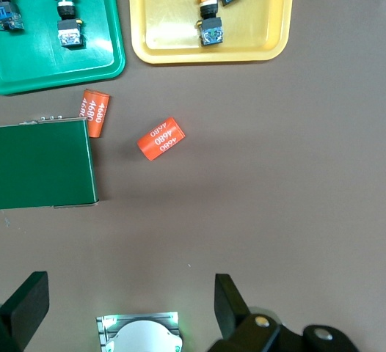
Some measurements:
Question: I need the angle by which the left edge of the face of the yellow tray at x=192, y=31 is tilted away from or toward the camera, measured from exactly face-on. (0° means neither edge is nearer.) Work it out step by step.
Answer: Normal (right, down, forward): (0.14, 0.30, -0.95)
Result: 8° toward

